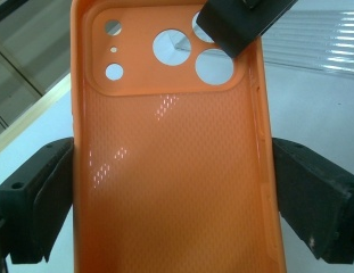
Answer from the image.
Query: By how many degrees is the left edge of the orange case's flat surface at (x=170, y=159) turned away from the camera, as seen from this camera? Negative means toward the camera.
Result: -5
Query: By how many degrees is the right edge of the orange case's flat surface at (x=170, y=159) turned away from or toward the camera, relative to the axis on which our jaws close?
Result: 0 deg
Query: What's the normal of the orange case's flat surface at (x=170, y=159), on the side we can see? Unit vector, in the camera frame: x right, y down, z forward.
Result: (0.12, -0.12, -0.99)
